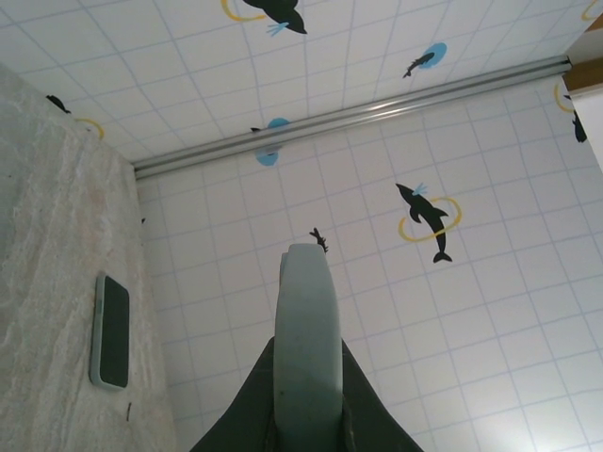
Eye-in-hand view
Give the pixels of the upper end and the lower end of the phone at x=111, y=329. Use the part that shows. x=114, y=272 and x=108, y=391
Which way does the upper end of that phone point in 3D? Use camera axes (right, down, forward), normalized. (-0.22, -0.82, 0.53)
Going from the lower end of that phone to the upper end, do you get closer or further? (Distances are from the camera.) Further.
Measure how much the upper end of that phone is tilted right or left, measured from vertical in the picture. Right by 3 degrees.
